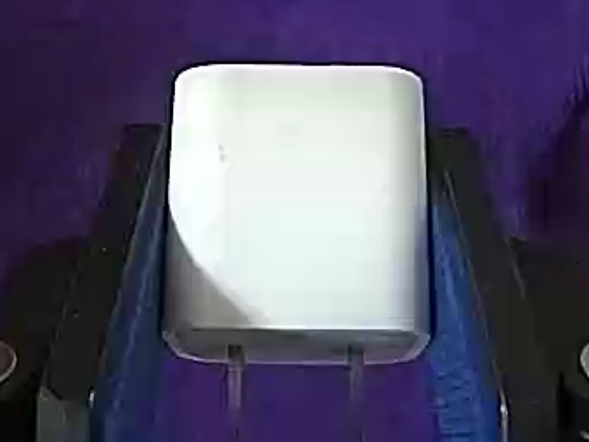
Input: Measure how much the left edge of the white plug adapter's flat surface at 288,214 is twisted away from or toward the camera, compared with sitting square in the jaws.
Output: 0 deg
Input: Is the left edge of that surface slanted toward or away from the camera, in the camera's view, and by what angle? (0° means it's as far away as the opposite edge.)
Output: 0 deg
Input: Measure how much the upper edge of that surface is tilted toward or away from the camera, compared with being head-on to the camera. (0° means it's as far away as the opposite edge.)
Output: 12 deg away
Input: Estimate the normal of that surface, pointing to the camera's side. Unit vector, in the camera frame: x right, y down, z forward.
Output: x=0.00, y=-0.20, z=-0.98
